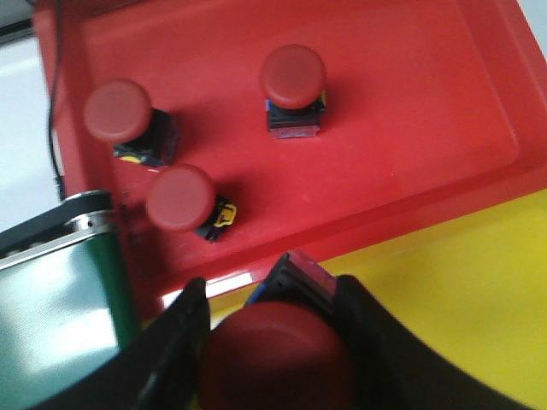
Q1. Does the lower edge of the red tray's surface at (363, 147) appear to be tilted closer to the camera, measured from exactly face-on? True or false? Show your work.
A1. Normal (right, down, forward): [-0.02, -0.20, -0.98]
Result: true

